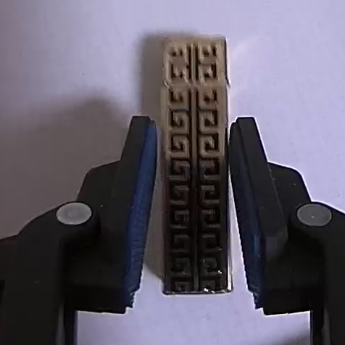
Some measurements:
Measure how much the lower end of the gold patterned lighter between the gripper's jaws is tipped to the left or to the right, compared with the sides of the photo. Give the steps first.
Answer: Ends: lower (199, 293); upper (191, 35)
Result: To the right by 2 deg
